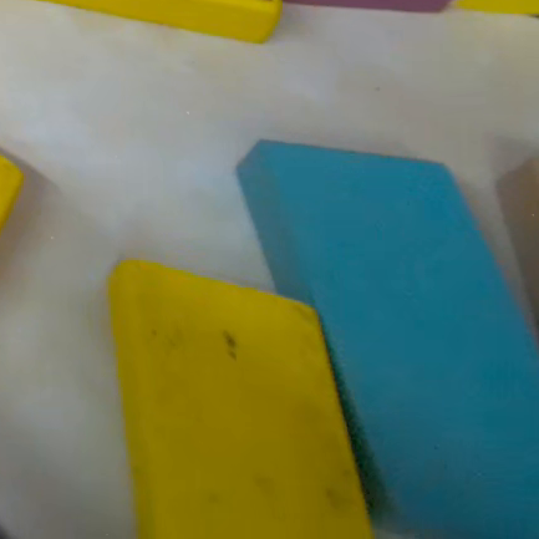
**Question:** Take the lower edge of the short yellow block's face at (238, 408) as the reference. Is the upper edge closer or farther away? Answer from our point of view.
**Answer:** Farther away.

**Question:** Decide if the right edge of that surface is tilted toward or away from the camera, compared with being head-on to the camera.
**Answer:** Away from the camera.

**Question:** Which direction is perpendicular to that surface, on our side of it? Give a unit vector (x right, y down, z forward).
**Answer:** x=0.34, y=-0.34, z=-0.88

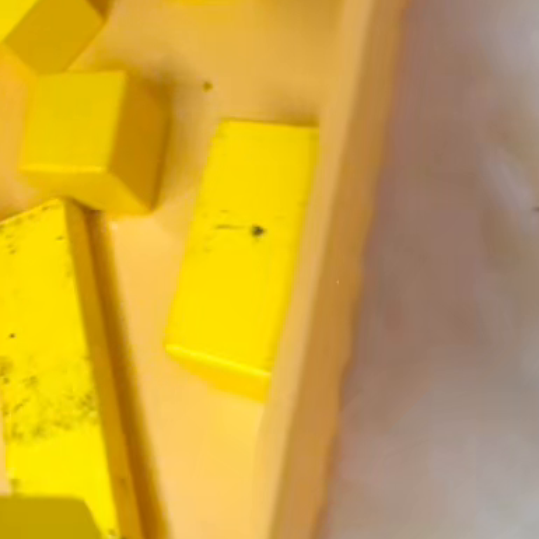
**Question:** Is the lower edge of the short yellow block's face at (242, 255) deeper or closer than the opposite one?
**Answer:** Closer.

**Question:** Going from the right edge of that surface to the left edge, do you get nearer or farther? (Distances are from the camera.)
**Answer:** Farther.

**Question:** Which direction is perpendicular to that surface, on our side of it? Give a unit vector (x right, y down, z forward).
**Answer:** x=-0.30, y=-0.33, z=-0.90

